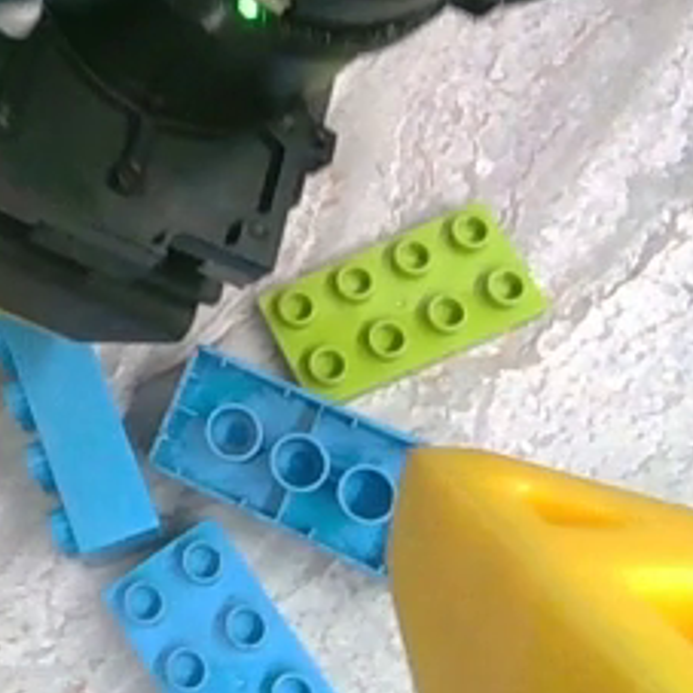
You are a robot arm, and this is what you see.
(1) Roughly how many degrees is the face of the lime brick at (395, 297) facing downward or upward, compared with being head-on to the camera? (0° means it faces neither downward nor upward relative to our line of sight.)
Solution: Upward by 18 degrees.
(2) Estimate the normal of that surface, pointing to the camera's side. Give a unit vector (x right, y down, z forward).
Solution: [0.07, -0.27, -0.96]
